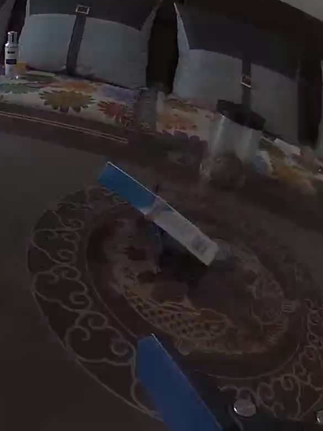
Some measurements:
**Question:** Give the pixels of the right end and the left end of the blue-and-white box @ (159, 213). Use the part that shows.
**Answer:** (214, 259) and (101, 170)

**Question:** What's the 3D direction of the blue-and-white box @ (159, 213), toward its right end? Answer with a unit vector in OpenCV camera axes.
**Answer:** x=0.80, y=0.60, z=0.04

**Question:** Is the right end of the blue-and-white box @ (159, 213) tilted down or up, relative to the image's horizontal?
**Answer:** down

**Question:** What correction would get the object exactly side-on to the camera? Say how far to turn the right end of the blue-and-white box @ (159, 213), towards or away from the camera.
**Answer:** turn it 2° towards the camera

